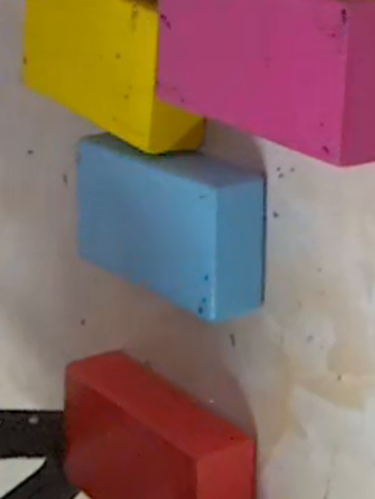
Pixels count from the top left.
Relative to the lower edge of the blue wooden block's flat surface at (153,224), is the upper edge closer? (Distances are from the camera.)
Yes
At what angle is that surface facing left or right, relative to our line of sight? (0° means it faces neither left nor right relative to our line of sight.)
58 deg left
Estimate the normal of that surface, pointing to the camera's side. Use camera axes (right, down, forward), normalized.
x=-0.82, y=0.19, z=-0.54
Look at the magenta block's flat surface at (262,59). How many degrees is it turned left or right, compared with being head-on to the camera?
52 deg left
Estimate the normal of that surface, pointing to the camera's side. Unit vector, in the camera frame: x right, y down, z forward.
x=-0.82, y=0.17, z=-0.54
